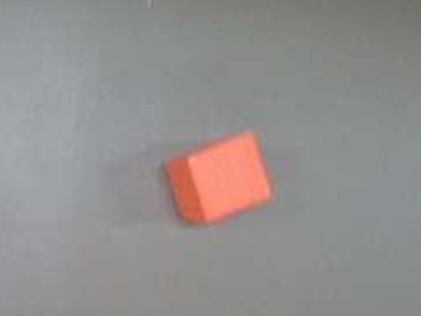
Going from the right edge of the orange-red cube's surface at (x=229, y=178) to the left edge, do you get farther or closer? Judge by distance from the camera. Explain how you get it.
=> Normal (right, down, forward): [0.39, -0.03, -0.92]
Result: closer
